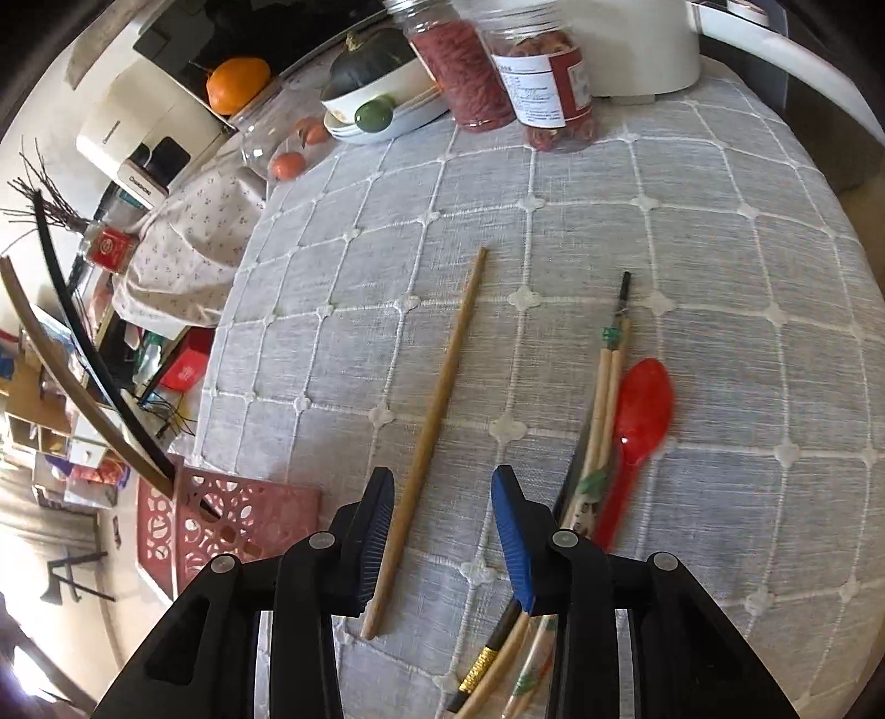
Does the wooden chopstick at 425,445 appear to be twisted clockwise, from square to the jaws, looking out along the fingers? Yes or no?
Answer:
yes
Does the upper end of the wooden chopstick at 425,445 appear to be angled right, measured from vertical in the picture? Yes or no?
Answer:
yes
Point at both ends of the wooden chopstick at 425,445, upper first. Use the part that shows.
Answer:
485,247 and 367,640
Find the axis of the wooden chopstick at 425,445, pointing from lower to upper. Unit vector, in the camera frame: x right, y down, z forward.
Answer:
(0.29, -0.93, 0.23)
